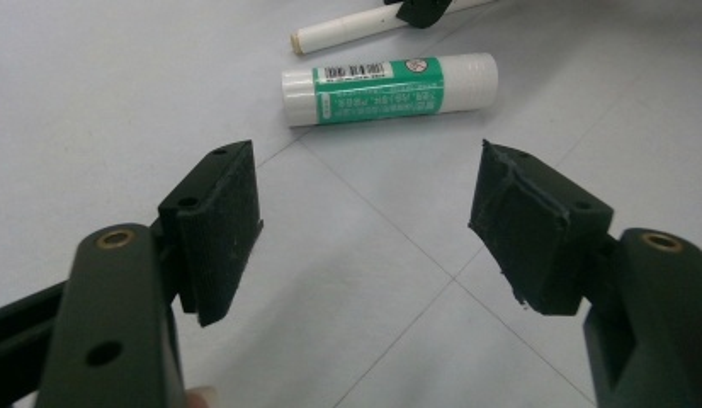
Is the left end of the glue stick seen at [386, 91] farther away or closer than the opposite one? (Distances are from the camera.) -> closer
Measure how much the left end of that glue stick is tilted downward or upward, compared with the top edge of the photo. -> downward by 6°
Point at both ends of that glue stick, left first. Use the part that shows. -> [283, 102] and [497, 79]
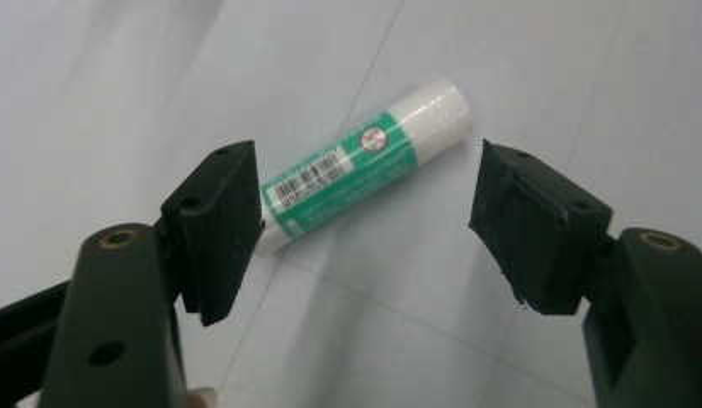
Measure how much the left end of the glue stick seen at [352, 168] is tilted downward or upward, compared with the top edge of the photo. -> downward by 32°
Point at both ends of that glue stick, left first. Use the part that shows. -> [245, 235] and [464, 97]
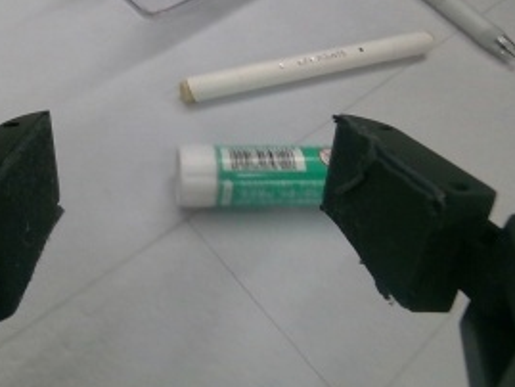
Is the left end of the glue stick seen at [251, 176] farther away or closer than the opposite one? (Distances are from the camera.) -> closer
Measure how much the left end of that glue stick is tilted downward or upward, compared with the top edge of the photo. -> upward by 2°
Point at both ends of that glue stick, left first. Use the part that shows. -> [177, 174] and [329, 179]
